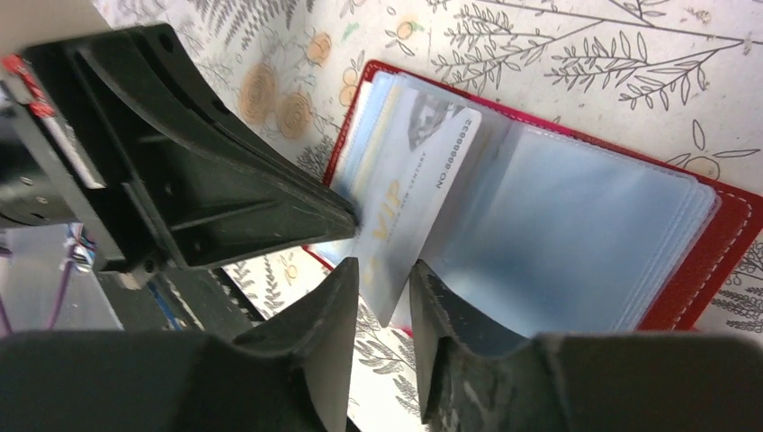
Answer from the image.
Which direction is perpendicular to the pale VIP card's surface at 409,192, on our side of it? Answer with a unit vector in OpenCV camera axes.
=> [-0.71, -0.04, -0.71]
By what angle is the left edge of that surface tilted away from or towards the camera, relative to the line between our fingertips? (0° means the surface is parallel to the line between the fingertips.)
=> Away by 44°
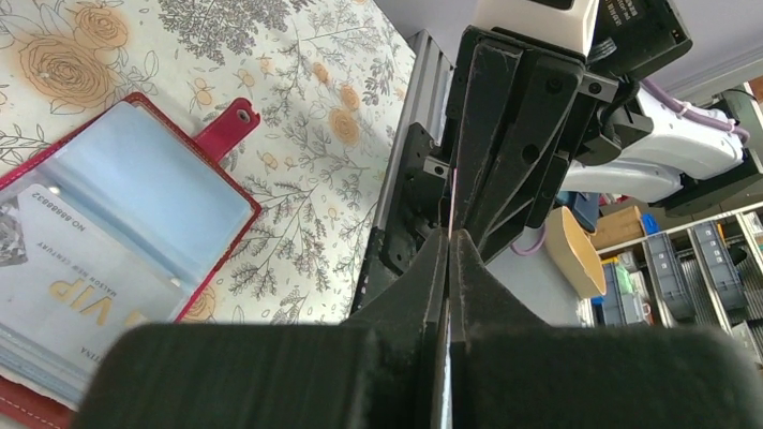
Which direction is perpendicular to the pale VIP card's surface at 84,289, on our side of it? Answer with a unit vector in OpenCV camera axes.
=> [0.76, -0.32, -0.56]
